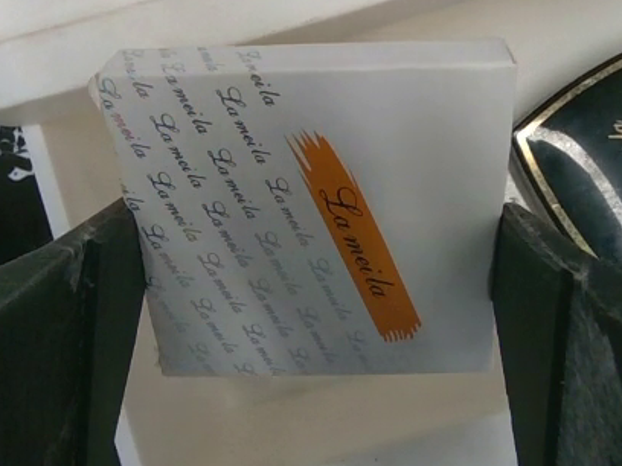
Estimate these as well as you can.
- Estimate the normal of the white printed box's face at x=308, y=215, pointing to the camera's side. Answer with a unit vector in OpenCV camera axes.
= [-0.04, 0.56, -0.83]
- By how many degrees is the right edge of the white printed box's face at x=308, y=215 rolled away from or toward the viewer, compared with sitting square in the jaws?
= 0 degrees
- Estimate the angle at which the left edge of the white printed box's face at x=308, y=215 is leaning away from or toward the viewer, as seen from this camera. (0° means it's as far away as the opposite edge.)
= away by 3 degrees
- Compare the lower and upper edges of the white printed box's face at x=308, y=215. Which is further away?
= lower
